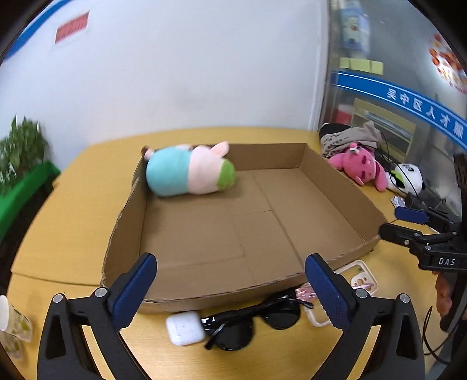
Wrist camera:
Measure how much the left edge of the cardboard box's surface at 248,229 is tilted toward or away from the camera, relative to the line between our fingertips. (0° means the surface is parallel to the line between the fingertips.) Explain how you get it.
Normal (right, down, forward): x=0.07, y=-0.81, z=-0.58
Line between the fingertips: x=1.00, y=0.01, z=0.03
Result: toward by 3 degrees
